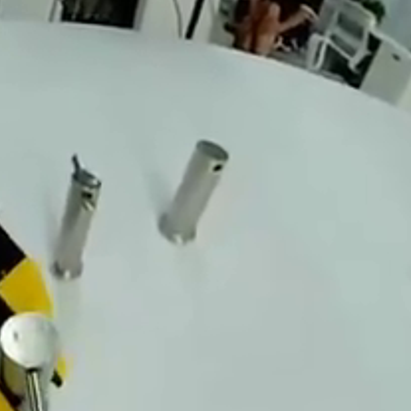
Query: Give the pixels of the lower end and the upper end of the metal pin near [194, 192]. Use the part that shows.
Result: [171, 241] and [215, 143]
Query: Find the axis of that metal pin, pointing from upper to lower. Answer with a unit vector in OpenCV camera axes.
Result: (-0.38, 0.74, 0.56)
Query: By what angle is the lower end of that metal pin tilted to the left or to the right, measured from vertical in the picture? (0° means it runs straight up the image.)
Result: To the left by 24°
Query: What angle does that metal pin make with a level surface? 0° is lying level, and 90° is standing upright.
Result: 89°
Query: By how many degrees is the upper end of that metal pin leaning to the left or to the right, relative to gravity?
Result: 0°
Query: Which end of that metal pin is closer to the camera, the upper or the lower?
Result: The upper end
